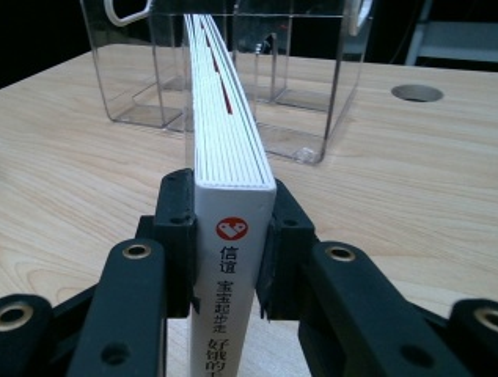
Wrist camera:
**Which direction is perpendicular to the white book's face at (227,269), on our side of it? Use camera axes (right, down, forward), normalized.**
(0.15, 0.52, -0.84)

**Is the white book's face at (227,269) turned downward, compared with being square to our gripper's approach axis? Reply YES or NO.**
YES

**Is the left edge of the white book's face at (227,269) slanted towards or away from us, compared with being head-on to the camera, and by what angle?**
7 degrees towards us

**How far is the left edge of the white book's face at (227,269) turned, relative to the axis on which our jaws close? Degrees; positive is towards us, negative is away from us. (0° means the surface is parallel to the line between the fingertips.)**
0

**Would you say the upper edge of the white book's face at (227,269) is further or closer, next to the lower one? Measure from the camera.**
closer

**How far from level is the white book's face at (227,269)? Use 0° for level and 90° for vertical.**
84 degrees

